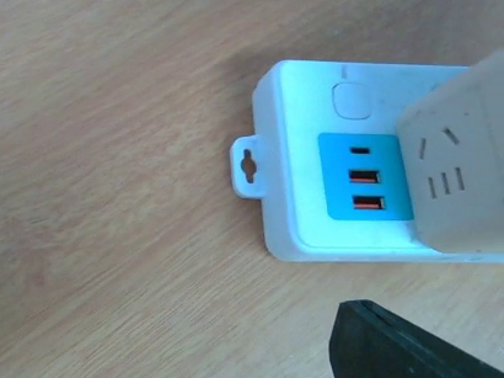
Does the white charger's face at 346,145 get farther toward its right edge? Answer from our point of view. Yes
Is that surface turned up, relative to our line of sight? Yes
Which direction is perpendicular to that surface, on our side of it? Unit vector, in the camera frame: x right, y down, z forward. x=0.33, y=-0.23, z=-0.91
